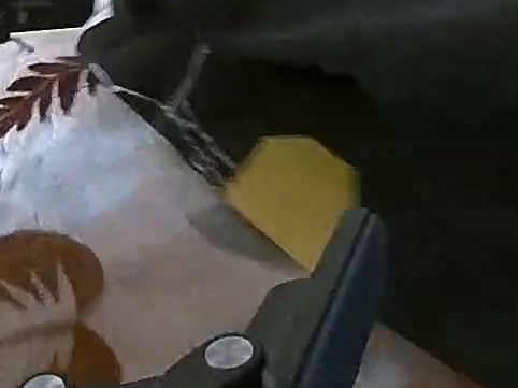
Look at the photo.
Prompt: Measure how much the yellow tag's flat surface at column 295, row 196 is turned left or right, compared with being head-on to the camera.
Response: Left by 30°

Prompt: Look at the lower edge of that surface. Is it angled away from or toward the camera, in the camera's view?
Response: Toward

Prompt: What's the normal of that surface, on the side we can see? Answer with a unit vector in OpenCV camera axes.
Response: x=-0.49, y=-0.42, z=-0.76

